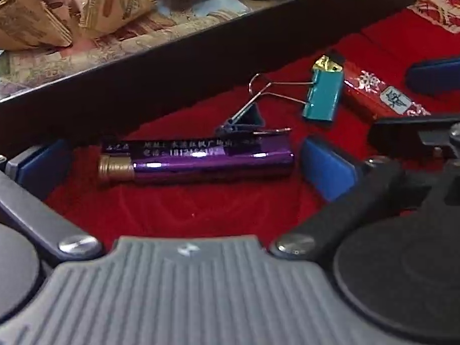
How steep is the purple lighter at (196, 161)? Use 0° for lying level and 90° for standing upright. 1 degree.
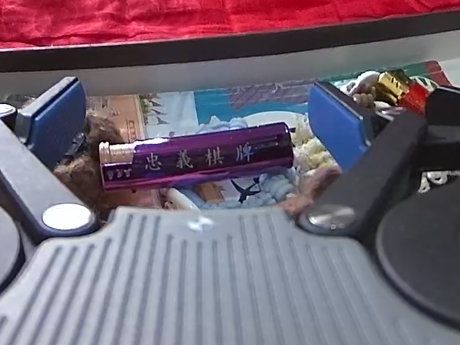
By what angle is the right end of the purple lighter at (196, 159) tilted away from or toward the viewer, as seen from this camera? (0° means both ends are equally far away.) 6 degrees away from the viewer.
